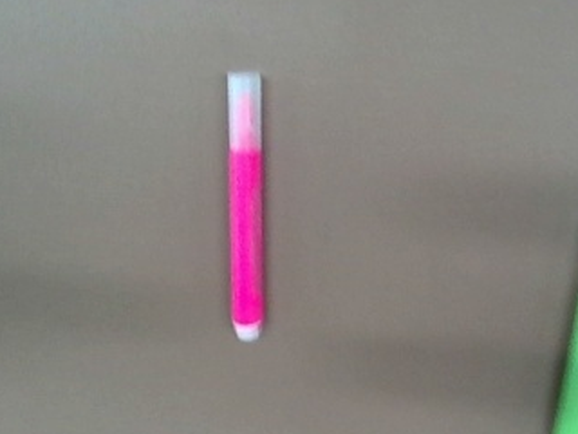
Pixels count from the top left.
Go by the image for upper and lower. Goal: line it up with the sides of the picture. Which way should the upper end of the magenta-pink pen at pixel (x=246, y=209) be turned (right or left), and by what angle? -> turn it right by 1 deg
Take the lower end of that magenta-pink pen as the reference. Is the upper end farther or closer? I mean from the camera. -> closer
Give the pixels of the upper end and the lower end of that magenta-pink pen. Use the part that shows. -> (x=245, y=72) and (x=248, y=340)
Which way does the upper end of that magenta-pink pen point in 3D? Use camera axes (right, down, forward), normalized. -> x=0.01, y=-0.98, z=-0.20
